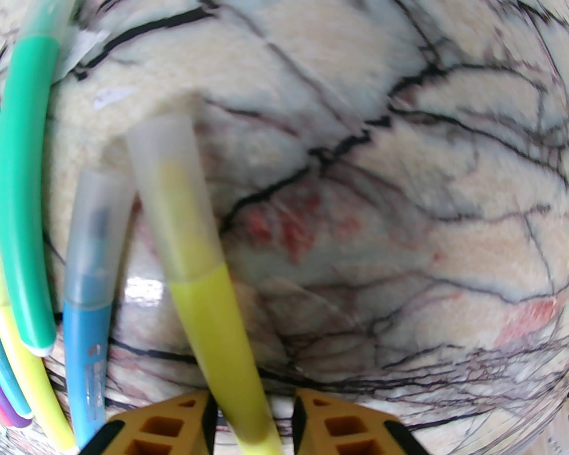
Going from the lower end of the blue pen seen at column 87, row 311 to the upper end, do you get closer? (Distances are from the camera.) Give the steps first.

Ends: upper column 110, row 169; lower column 92, row 449
Axis, lower to upper (right, down, forward): [0.34, -0.93, -0.16]
Result: yep

